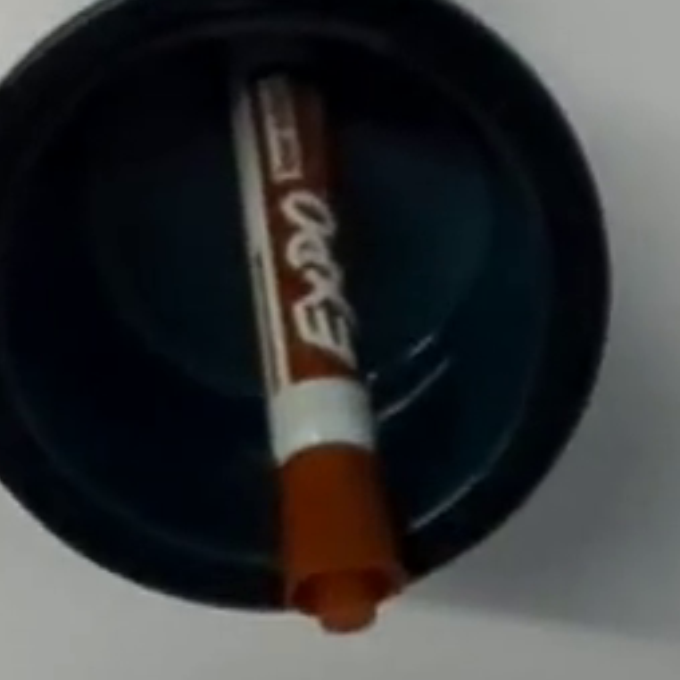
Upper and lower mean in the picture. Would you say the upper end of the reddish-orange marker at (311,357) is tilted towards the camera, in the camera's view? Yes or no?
No

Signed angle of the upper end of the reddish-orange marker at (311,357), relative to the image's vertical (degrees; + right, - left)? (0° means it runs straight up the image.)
-8

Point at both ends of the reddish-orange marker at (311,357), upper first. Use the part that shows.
(271,73) and (349,631)

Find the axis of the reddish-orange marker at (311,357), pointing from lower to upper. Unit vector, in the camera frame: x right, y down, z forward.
x=-0.13, y=-0.85, z=0.52

